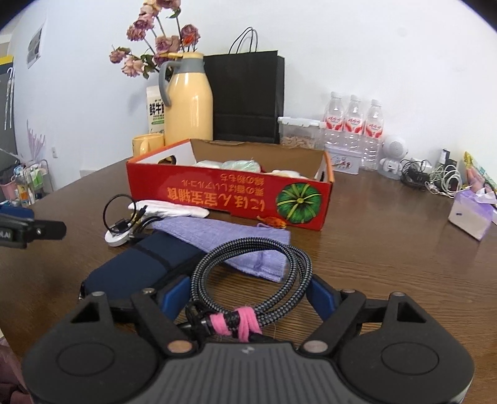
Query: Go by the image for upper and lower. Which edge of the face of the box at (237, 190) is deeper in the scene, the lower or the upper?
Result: Lower.
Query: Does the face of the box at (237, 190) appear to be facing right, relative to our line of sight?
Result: No.
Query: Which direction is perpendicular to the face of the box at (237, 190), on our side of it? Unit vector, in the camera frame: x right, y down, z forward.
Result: (-0.27, 0.43, -0.86)
